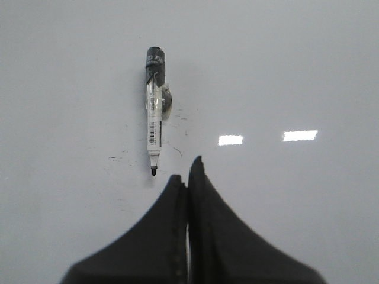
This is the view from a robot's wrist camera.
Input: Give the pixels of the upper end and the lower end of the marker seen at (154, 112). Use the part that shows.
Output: (155, 46) and (153, 175)
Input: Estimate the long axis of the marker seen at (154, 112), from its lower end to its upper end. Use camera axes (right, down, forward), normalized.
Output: [0.01, -1.00, -0.01]
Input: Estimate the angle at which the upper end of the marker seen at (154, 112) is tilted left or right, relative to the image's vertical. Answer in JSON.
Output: {"direction": "right", "degrees": 1}
